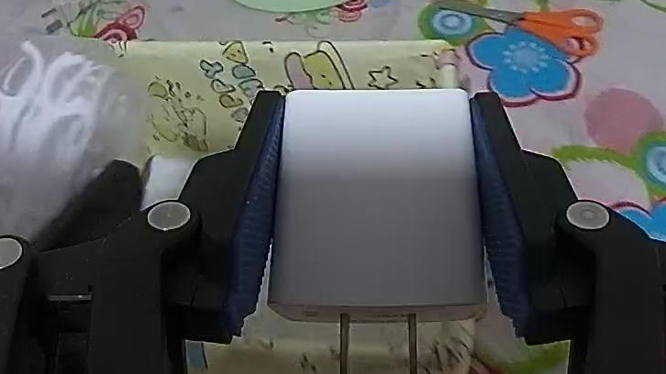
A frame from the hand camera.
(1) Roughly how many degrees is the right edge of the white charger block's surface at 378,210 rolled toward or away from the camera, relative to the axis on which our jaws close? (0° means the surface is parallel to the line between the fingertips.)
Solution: toward the camera by 1°
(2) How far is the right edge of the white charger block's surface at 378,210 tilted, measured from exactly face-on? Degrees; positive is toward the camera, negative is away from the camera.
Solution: 0
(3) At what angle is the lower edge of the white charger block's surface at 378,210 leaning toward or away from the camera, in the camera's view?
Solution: toward the camera by 18°
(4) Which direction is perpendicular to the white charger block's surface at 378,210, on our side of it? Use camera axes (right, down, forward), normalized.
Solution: [-0.07, -0.36, -0.93]
